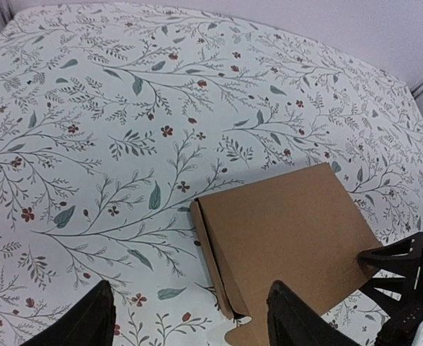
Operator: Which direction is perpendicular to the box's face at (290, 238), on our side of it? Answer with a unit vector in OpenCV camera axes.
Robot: [0.13, -0.56, -0.82]
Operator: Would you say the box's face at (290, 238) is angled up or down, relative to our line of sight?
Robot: Up
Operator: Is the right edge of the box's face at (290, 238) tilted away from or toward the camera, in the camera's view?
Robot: Away from the camera
